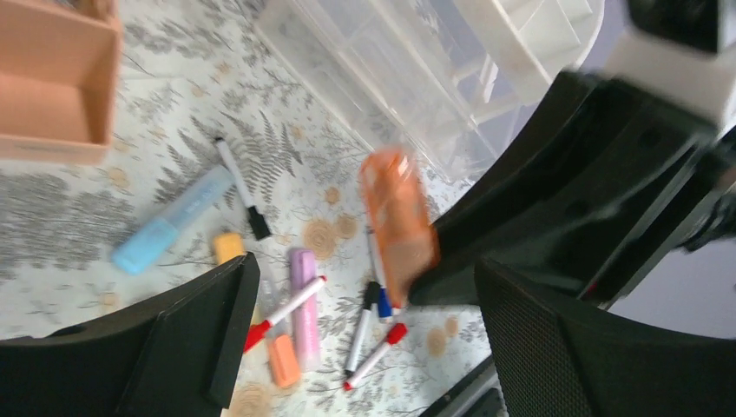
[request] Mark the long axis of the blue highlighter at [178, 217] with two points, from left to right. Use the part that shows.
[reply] [121, 269] and [229, 172]
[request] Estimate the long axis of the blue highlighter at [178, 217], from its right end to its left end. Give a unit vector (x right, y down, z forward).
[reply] [-0.41, 0.64, -0.65]
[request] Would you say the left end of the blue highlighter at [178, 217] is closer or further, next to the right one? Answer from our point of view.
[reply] closer
